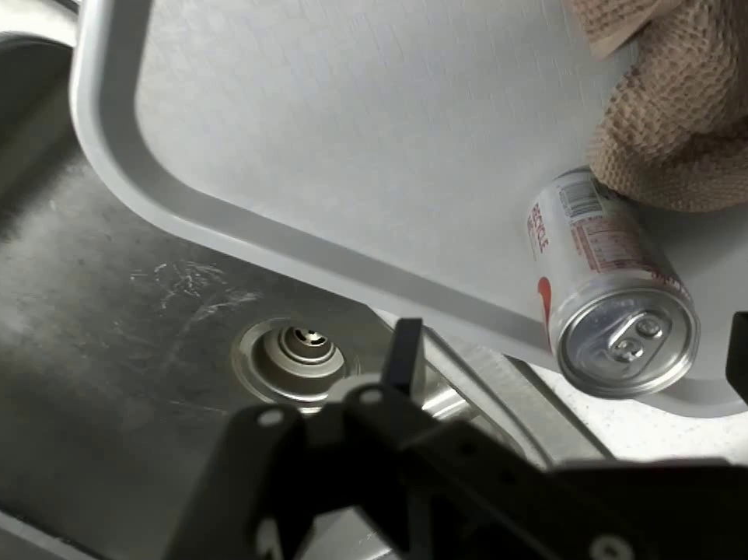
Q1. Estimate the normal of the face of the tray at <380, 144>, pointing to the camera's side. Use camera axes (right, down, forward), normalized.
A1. (-0.12, 0.54, -0.83)

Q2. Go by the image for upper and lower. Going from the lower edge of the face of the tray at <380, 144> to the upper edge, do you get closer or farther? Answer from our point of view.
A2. Closer.

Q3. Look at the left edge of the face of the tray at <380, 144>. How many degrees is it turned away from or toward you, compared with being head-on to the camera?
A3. 7° away.

